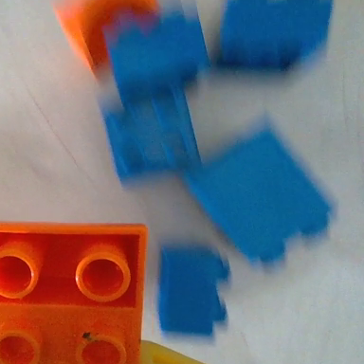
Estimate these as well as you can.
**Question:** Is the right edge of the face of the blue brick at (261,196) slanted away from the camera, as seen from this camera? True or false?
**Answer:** True

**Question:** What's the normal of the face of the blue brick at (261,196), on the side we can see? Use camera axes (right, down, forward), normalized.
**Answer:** [0.10, -0.03, -0.99]

